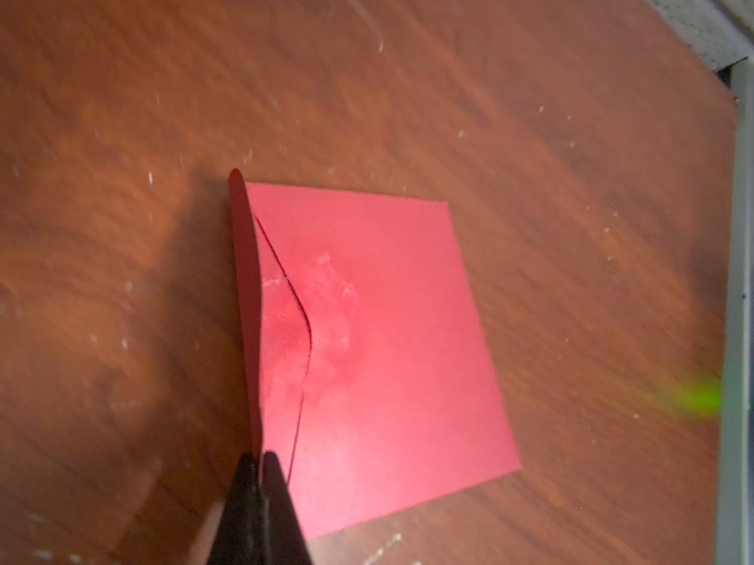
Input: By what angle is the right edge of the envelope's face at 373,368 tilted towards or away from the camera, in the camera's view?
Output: 40 deg away
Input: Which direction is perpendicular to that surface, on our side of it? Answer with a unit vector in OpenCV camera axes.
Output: [0.65, -0.20, -0.73]
